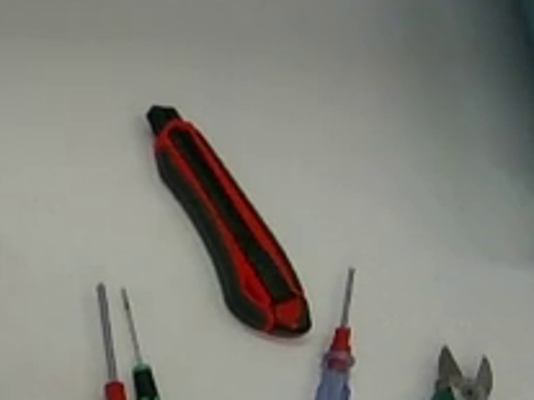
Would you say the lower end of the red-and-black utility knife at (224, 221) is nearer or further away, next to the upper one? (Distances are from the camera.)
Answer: Nearer
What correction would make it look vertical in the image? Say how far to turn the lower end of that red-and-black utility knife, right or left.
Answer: Turn it 30° left
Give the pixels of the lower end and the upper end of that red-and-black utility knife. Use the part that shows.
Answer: (292, 339) and (157, 105)
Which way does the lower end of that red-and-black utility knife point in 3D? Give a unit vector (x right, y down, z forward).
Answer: [0.47, 0.81, -0.36]
